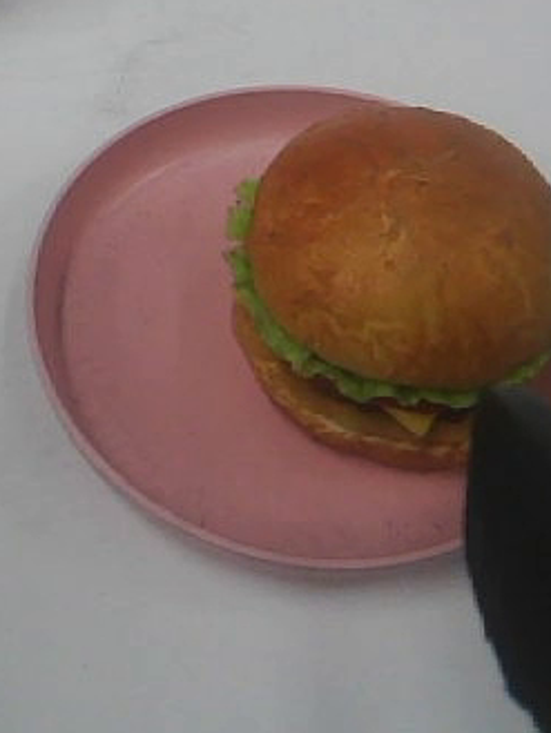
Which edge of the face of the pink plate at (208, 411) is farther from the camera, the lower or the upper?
upper
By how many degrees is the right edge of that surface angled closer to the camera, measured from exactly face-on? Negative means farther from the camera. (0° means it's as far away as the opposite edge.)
-2
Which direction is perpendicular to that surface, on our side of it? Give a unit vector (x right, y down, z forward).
(0.08, -0.53, -0.84)
